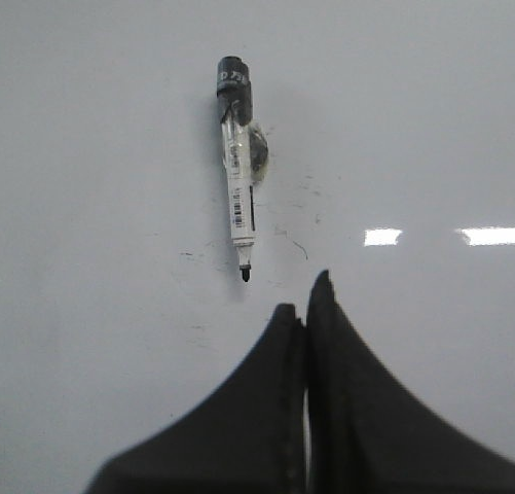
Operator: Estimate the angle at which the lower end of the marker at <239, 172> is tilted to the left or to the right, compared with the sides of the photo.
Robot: 4 degrees to the right.
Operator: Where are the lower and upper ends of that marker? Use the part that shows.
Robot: <246, 281> and <231, 57>
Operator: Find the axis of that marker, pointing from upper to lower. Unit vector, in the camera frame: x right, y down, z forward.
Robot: x=0.07, y=1.00, z=0.00
